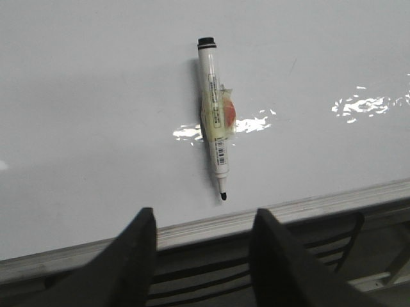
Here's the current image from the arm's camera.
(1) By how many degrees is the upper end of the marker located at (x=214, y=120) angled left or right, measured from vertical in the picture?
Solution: left by 7 degrees
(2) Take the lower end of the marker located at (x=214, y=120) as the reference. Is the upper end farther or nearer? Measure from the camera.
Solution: nearer
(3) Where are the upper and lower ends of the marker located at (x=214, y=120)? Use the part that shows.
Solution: (x=205, y=37) and (x=224, y=199)
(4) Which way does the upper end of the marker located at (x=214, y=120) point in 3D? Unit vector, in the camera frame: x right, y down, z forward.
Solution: x=-0.12, y=-0.96, z=-0.26
